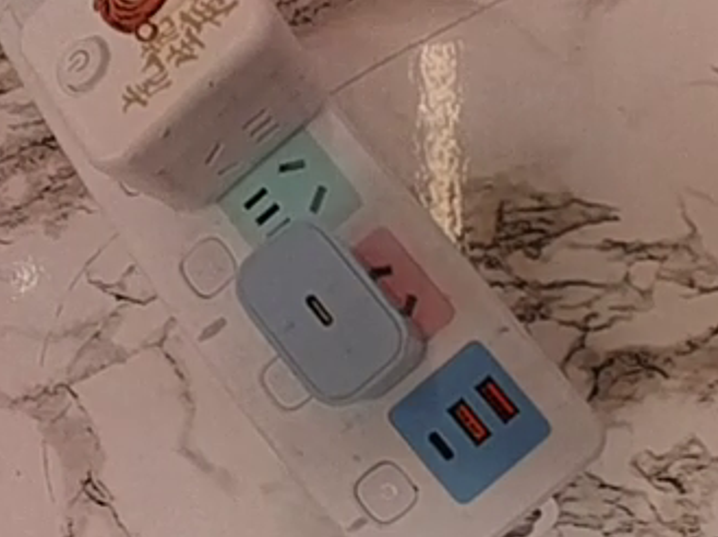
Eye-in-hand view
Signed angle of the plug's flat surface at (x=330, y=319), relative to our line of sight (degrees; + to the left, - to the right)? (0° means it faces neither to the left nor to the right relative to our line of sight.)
12
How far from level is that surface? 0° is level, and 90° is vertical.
0°
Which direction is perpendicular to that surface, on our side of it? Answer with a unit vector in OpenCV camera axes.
x=-0.17, y=-0.14, z=-0.98
